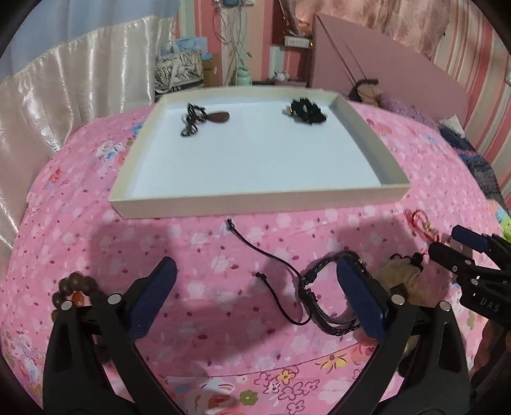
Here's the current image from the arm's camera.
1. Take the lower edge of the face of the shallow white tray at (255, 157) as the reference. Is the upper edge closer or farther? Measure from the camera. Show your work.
Normal (right, down, forward): (0.04, -0.56, -0.83)
Result: Farther
